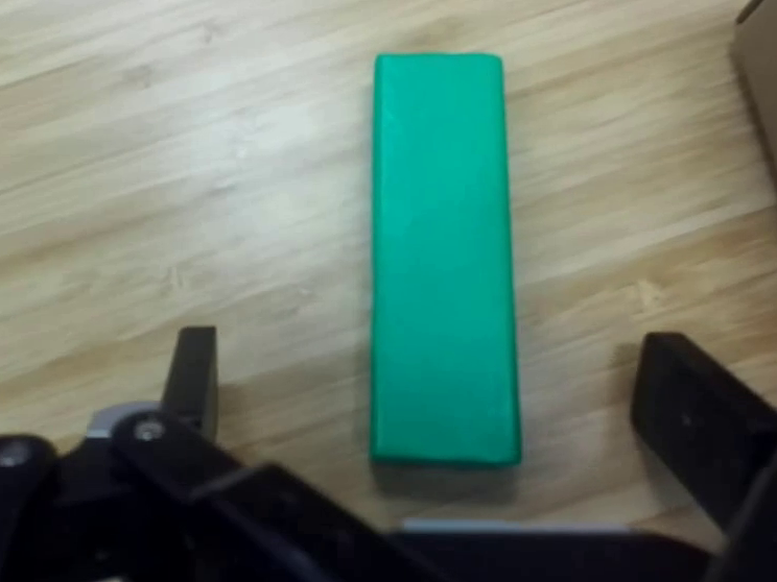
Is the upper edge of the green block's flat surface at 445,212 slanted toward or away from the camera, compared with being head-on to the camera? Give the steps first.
Normal (right, down, forward): x=0.06, y=-0.22, z=-0.97
Result: away
